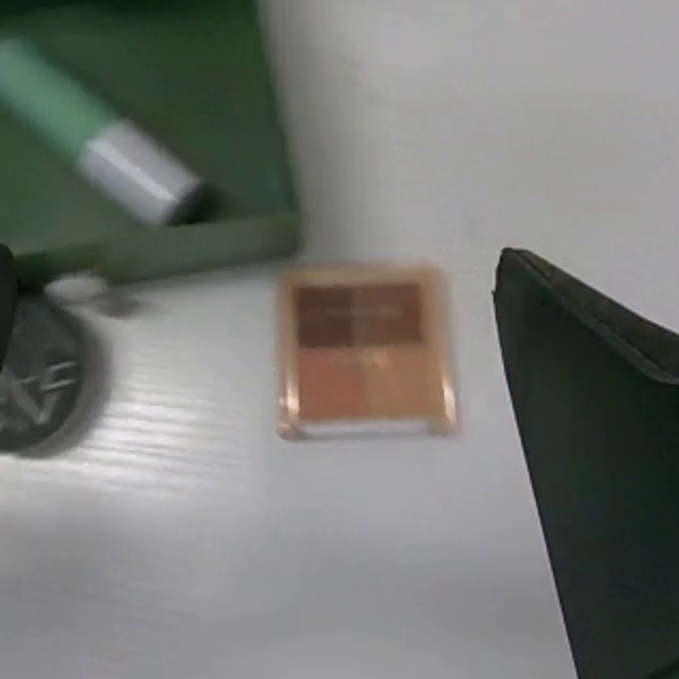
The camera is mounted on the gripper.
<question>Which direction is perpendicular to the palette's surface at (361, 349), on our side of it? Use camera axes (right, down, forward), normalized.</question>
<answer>[0.02, -0.15, -0.99]</answer>
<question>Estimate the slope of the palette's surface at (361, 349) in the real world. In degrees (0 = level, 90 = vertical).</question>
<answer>0°</answer>
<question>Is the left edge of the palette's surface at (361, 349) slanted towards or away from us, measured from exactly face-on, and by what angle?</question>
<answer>3° towards</answer>
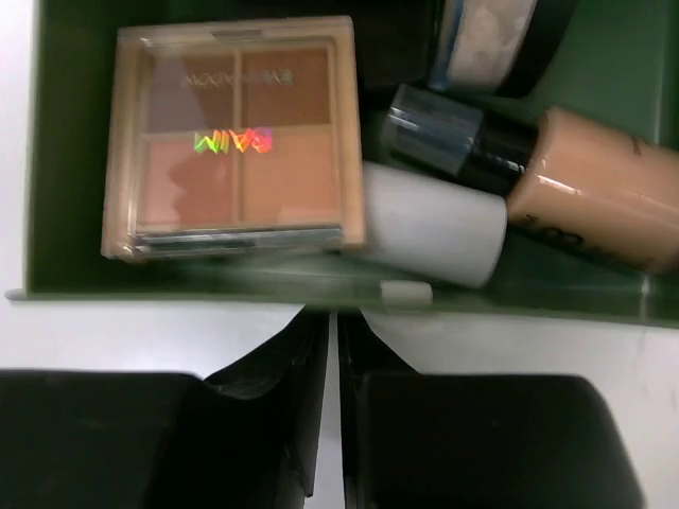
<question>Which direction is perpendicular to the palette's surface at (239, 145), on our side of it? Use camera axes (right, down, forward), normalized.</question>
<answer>[-0.03, -0.16, -0.99]</answer>
